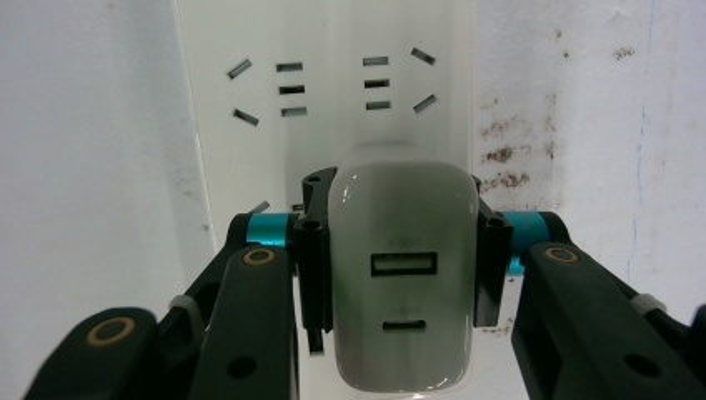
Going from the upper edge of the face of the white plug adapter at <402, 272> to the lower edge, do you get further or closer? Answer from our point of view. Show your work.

Normal (right, down, forward): x=-0.01, y=0.14, z=-0.99
Result: Further

